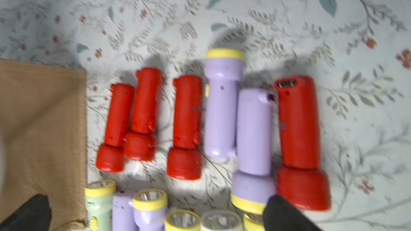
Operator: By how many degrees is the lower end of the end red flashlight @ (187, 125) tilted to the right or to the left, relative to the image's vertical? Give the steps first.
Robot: Ends: lower (183, 179); upper (190, 75)
Result: 4 degrees left
